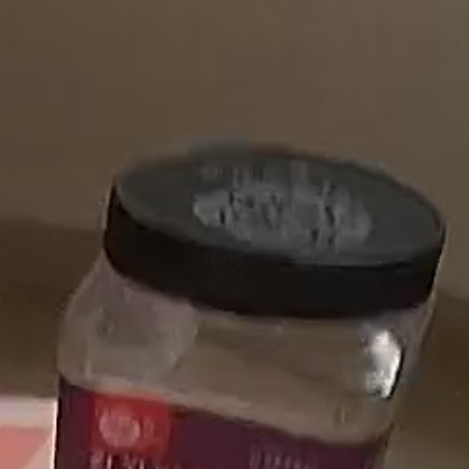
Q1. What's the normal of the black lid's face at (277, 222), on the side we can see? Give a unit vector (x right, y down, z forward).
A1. [0.10, -0.91, -0.39]

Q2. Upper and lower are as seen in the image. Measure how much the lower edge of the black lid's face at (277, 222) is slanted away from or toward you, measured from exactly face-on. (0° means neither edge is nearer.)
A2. toward by 67°

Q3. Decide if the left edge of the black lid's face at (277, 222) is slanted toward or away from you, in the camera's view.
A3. toward

